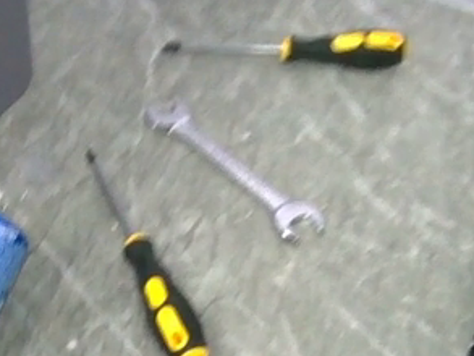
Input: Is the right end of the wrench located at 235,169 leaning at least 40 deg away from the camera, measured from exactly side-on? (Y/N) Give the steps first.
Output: Ends: right 317,237; left 151,101
Axis, left to right (right, down, forward): (0.70, 0.57, -0.44)
Result: N
